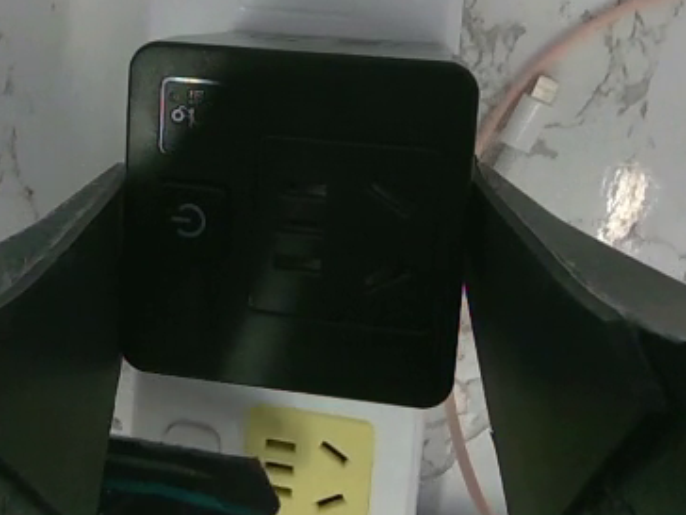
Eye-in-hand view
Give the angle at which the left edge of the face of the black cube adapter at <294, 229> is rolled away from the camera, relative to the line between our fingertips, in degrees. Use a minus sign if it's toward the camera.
6

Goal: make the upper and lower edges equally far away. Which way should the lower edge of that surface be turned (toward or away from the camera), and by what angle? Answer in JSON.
{"turn": "toward", "degrees": 16}

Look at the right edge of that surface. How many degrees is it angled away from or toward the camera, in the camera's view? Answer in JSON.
{"direction": "toward", "degrees": 7}

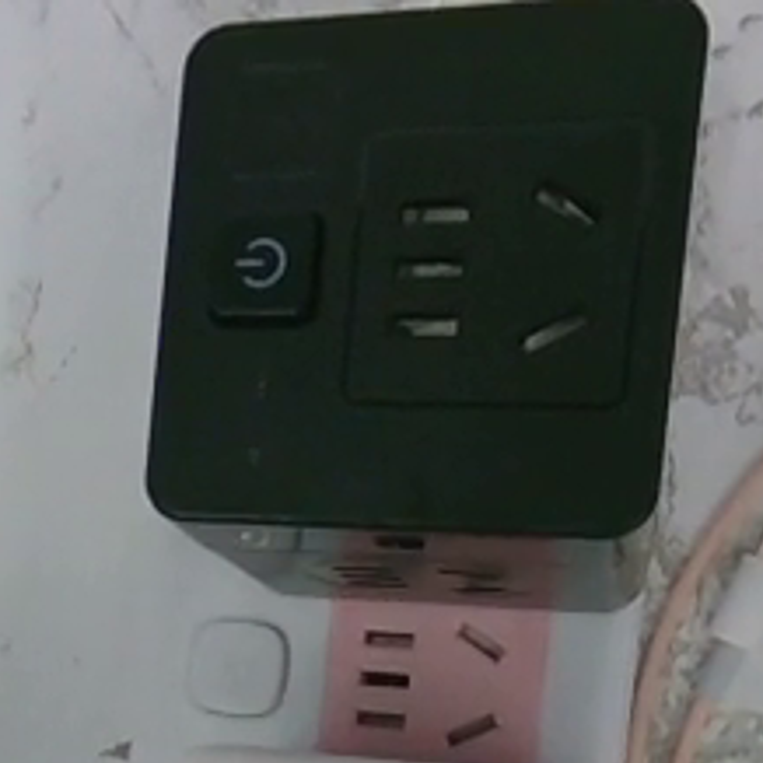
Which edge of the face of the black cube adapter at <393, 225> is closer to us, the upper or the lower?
lower

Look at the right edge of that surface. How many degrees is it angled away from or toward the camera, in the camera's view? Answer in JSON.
{"direction": "toward", "degrees": 9}

